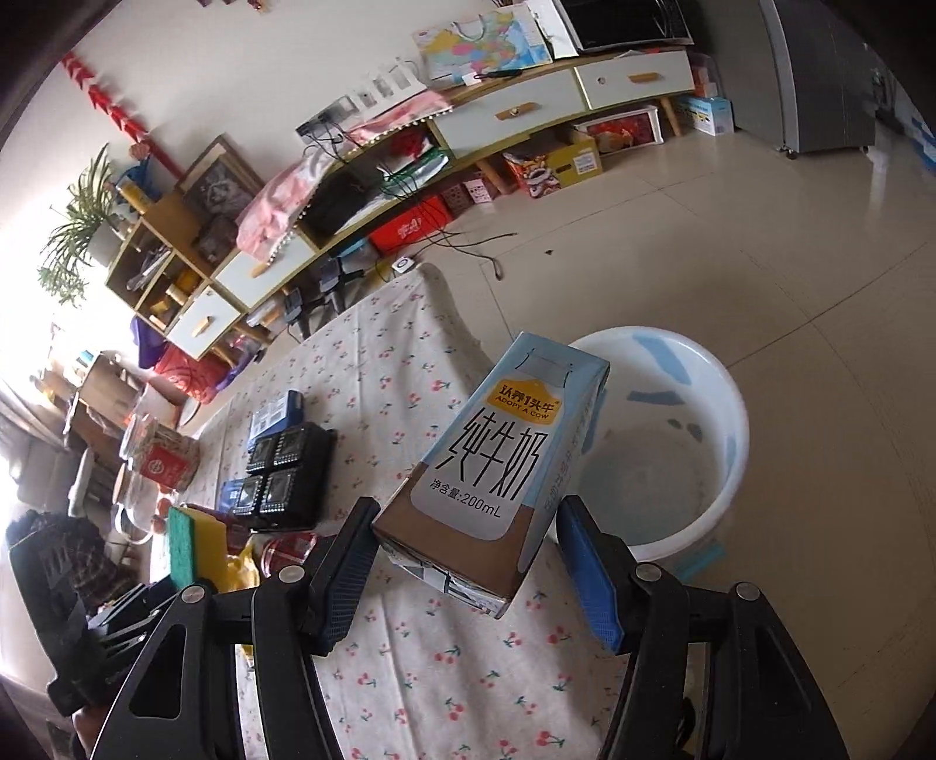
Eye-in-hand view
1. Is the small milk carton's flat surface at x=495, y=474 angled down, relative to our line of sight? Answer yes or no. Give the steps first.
Normal (right, down, forward): [0.01, -0.69, -0.73]
Result: No
